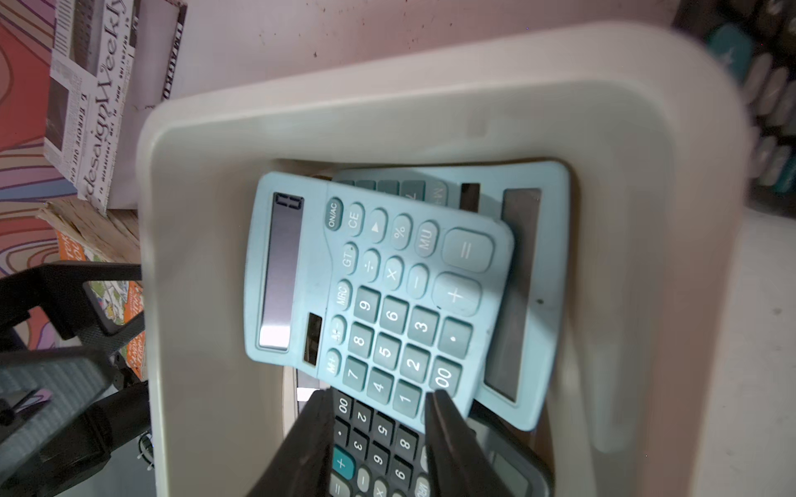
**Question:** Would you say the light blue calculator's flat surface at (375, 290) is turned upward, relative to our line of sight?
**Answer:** No.

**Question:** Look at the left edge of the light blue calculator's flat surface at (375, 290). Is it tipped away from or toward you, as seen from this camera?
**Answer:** Away from me.

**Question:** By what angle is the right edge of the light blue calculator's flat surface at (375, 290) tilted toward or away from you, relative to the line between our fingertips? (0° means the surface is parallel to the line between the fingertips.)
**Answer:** Toward me by 25°.

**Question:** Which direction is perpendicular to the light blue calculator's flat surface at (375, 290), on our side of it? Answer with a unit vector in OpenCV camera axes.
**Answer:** [-0.38, 0.10, -0.92]

